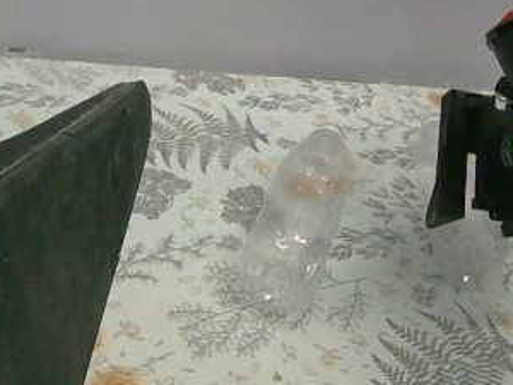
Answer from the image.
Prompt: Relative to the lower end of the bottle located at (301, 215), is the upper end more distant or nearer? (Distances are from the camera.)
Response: More distant.

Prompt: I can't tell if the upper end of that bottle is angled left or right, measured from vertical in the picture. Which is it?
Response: Right.

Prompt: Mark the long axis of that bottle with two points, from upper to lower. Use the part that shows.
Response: (337, 130) and (262, 307)

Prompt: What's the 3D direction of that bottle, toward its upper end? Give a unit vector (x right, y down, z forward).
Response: x=0.32, y=-0.59, z=0.74

